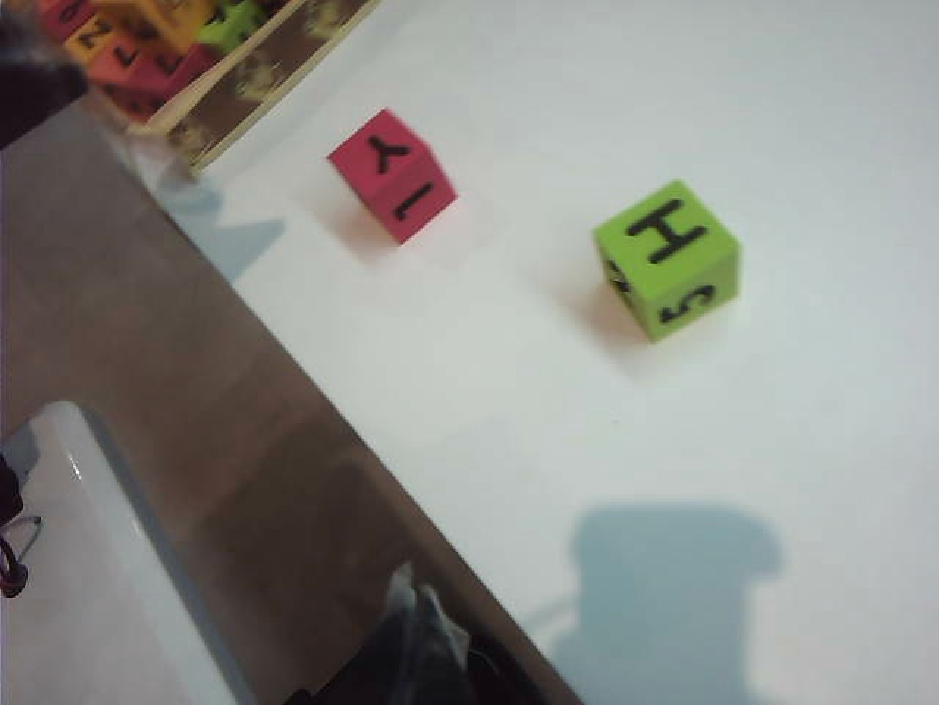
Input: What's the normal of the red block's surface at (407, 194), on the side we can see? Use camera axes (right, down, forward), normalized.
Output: [0.57, 0.64, -0.52]
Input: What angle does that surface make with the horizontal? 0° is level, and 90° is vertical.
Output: 89°.
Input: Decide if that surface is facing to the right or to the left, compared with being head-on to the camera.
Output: To the right.
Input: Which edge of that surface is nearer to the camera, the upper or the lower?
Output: The upper edge.
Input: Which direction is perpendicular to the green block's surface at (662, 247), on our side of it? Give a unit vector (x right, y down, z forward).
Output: [-0.30, -0.40, -0.87]
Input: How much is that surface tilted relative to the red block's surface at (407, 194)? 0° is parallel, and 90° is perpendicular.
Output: 89°.
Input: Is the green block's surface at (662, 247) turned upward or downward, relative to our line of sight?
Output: Upward.
